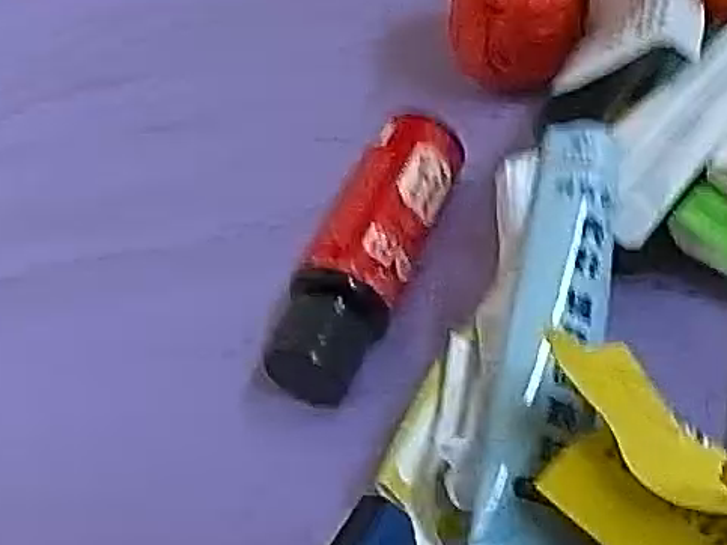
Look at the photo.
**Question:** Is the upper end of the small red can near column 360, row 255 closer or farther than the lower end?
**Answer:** Farther.

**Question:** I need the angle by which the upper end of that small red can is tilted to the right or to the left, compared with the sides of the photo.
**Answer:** 27° right.

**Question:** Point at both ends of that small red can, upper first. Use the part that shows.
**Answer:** column 433, row 117 and column 293, row 396

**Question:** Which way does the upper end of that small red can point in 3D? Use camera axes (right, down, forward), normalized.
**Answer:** x=0.40, y=-0.79, z=0.47

